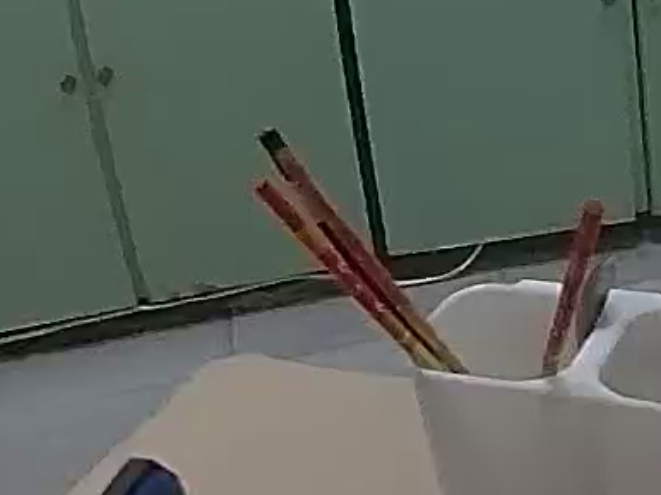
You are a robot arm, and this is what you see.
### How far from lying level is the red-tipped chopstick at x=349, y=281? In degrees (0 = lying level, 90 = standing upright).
60 deg

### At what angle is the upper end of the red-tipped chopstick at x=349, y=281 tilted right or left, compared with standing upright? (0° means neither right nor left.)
left by 29 deg

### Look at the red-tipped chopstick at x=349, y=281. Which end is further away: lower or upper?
lower

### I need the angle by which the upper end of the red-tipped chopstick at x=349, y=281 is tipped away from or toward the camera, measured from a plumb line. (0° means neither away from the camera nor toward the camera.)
toward by 5 deg

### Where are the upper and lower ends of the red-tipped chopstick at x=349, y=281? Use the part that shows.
x=257, y=180 and x=443, y=379

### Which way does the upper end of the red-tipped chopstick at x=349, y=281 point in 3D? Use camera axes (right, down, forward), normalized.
[-0.62, -0.67, -0.39]

